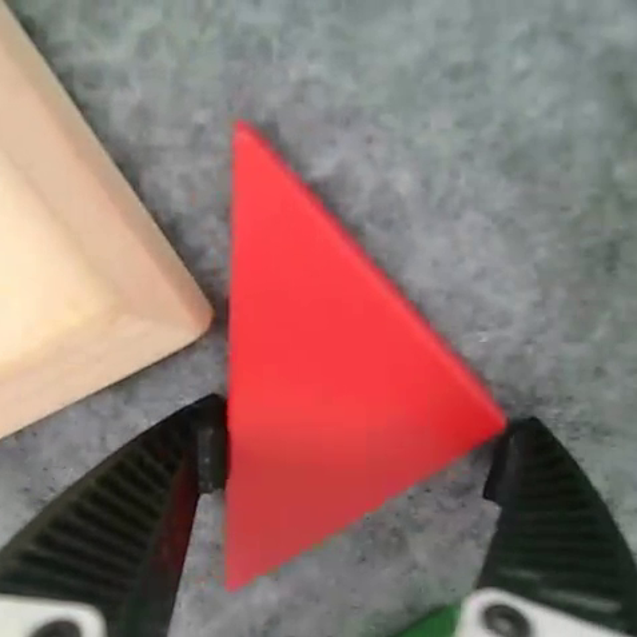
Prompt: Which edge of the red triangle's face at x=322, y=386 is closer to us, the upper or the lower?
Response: the upper edge

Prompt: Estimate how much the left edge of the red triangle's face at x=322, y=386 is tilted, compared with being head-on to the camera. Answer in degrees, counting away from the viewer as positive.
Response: -1

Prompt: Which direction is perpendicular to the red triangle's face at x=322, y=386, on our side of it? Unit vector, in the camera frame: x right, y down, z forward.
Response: [0.01, 0.44, -0.90]

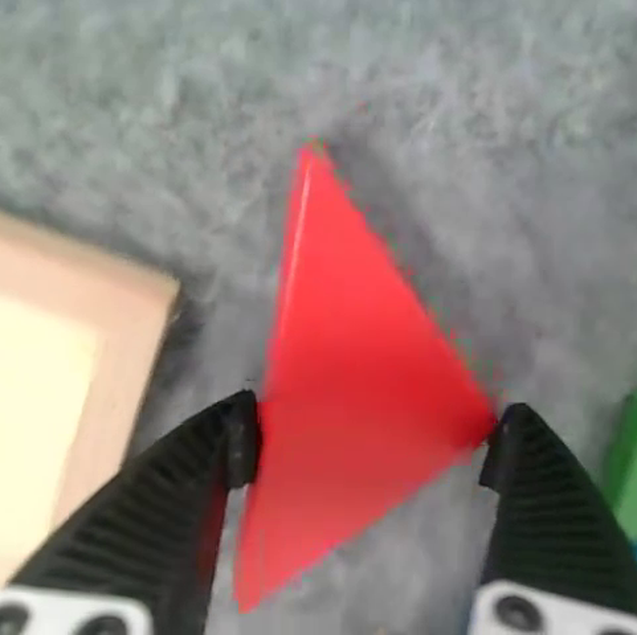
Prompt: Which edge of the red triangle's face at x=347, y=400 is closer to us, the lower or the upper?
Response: the upper edge

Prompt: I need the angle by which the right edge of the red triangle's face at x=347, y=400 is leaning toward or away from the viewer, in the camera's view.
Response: 7 deg away from the viewer

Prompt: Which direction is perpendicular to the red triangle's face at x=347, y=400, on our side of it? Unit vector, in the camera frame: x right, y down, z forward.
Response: [0.07, 0.40, -0.91]

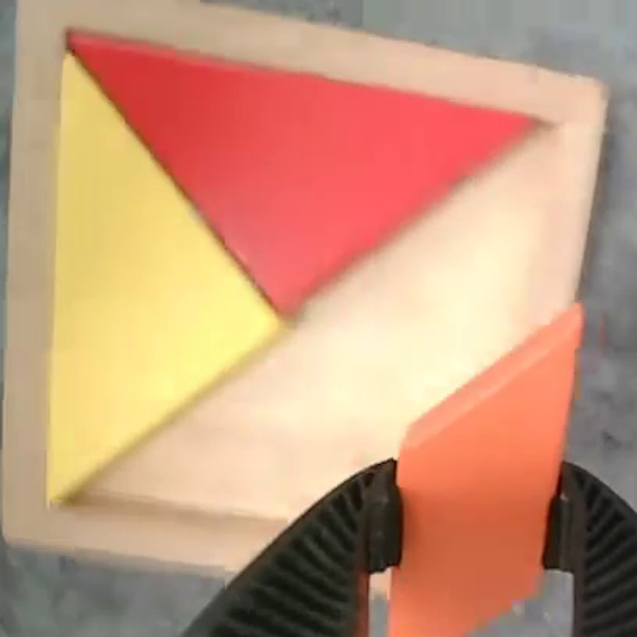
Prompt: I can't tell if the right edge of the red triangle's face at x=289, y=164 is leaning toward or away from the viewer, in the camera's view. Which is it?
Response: toward the viewer

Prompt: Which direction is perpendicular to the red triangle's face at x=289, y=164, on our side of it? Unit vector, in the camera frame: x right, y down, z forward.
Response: [-0.21, 0.05, -0.98]

